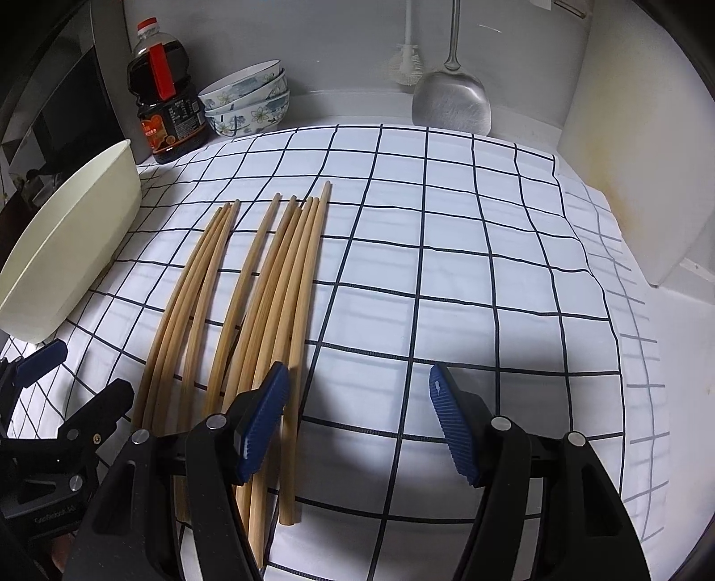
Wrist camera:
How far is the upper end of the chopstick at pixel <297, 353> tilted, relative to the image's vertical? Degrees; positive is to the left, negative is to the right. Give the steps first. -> Ends: upper <326, 181>; lower <285, 524>
Result: -7
